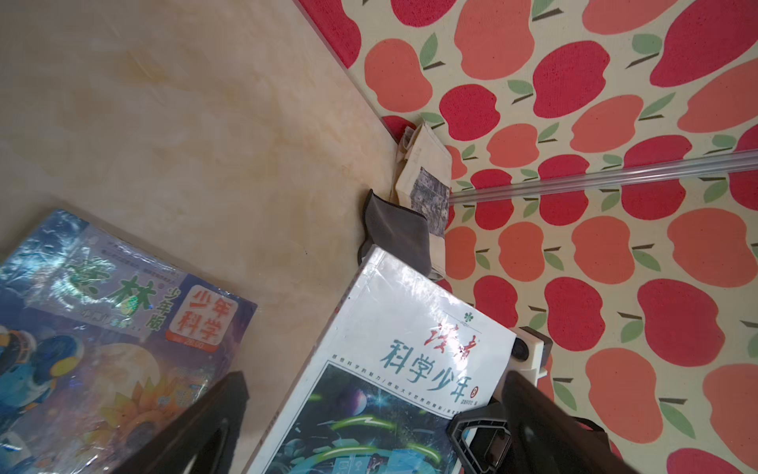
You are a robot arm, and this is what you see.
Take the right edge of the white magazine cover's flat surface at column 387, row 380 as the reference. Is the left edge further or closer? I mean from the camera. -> closer
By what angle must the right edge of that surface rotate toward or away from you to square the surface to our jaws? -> turn it toward me by 20 degrees
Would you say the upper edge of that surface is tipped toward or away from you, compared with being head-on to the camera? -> toward
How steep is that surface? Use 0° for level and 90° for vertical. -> 40 degrees
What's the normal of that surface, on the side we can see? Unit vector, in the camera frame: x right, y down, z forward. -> (0.36, 0.18, -0.91)
